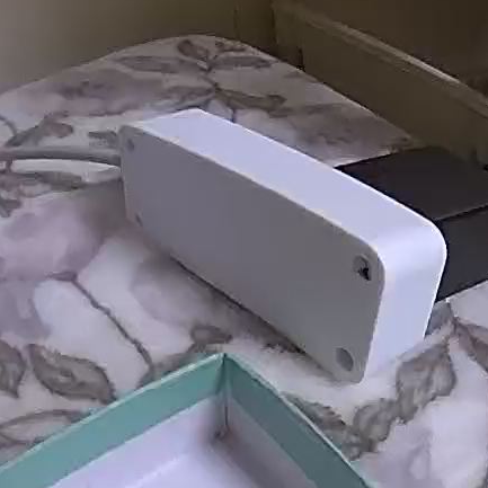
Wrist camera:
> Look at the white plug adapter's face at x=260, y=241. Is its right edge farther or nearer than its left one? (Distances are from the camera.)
nearer
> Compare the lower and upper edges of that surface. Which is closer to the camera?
the upper edge
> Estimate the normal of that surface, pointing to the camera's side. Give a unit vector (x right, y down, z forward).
[-0.74, 0.29, -0.60]
